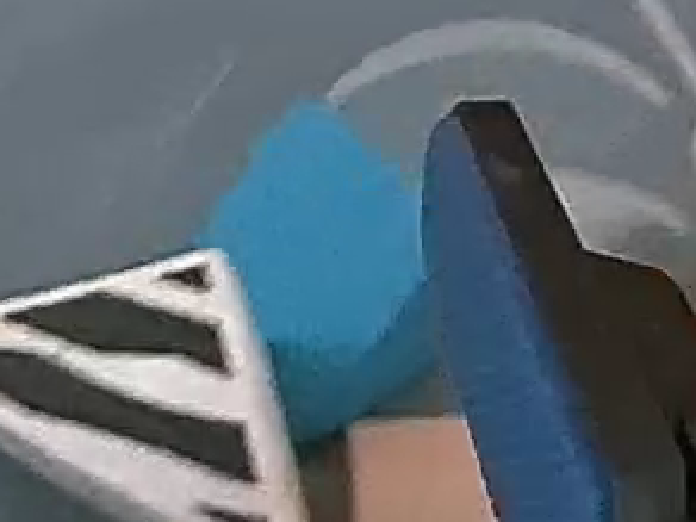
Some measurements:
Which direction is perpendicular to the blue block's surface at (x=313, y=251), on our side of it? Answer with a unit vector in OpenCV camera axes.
[-0.47, -0.18, -0.87]

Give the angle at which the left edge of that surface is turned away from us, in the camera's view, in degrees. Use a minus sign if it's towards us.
30

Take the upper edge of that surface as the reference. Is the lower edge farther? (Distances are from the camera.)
No

